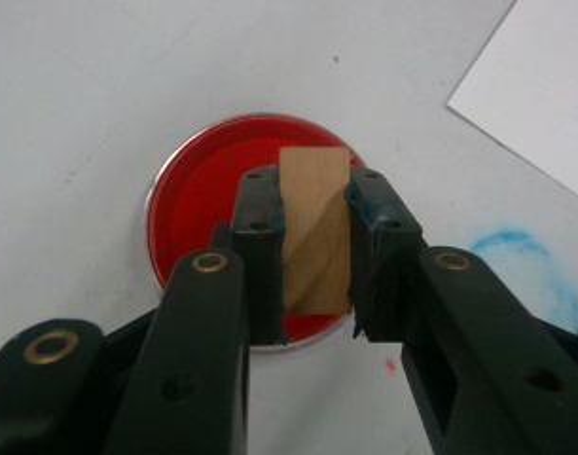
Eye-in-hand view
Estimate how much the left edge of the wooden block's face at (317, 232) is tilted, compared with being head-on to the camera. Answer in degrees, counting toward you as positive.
9
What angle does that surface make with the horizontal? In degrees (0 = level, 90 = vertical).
16 degrees
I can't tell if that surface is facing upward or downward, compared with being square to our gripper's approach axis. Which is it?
Up
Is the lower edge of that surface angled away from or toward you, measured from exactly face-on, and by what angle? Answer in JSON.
{"direction": "away", "degrees": 6}
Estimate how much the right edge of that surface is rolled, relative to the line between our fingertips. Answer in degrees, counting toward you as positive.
-5
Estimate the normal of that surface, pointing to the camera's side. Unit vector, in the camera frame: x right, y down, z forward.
x=0.08, y=0.08, z=-0.99
